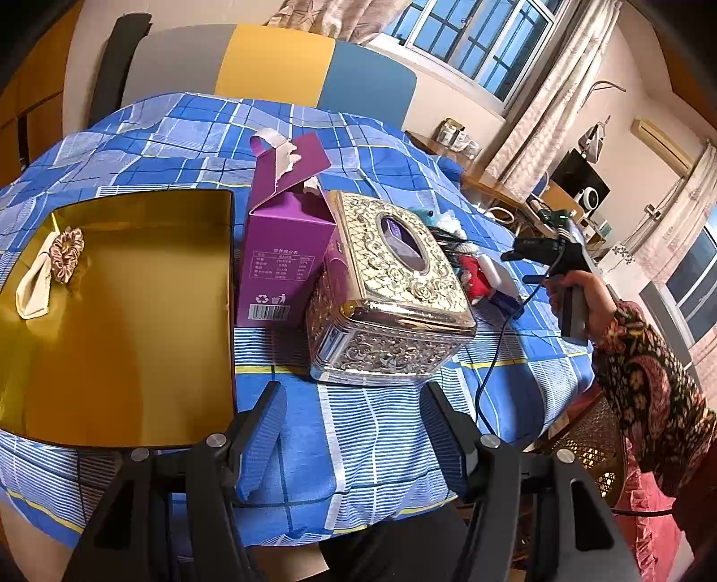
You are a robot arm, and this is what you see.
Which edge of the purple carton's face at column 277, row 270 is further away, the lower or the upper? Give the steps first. Normal (right, down, forward): (0.27, 0.72, -0.64)
Result: lower
